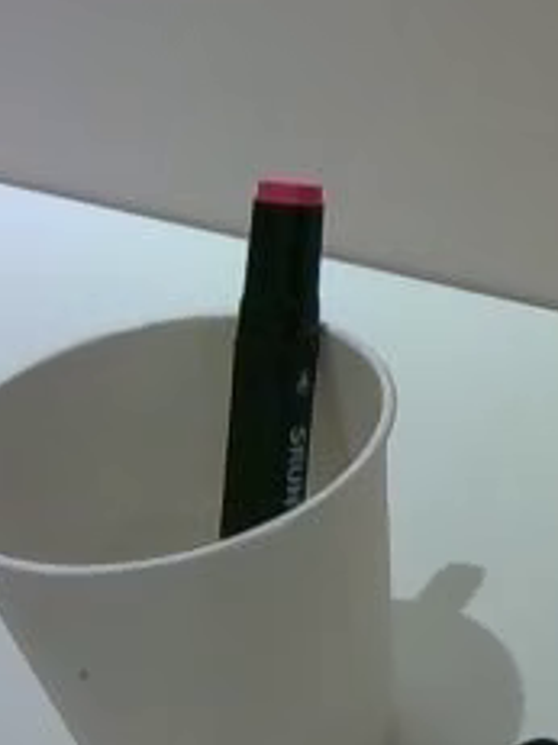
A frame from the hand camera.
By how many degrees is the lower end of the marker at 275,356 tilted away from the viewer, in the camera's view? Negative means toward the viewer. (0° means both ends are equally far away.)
6
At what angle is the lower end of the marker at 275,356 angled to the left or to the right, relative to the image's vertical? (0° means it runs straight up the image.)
5° left
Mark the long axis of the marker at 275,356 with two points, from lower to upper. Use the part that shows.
260,536 and 291,180
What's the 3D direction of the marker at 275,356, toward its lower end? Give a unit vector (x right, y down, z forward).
x=-0.06, y=0.99, z=0.11
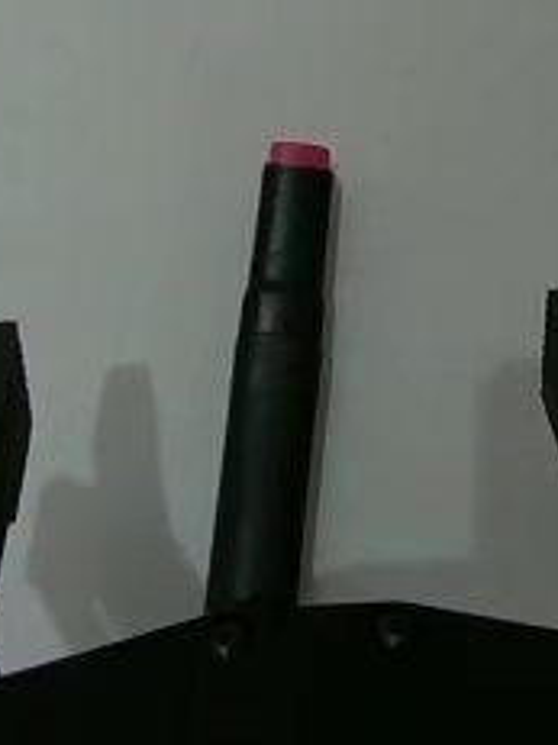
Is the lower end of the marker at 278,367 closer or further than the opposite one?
Closer
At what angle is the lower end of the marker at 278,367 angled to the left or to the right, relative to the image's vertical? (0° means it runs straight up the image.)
6° left
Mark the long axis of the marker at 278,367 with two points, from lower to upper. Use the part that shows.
253,616 and 301,141
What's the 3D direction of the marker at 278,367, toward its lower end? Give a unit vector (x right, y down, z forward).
x=-0.11, y=0.98, z=-0.14
